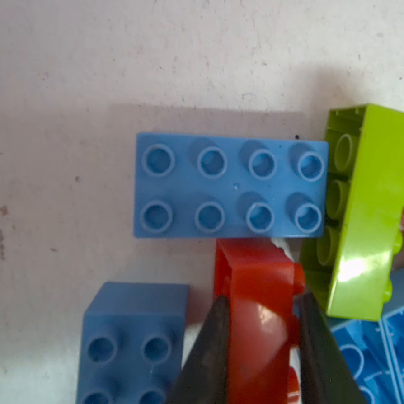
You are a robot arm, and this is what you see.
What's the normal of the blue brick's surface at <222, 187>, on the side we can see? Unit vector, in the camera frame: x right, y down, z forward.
(0.00, 0.23, -0.97)
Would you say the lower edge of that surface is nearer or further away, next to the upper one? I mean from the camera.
Further away
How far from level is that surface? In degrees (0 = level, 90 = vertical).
1°
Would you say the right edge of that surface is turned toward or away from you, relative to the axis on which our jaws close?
Away
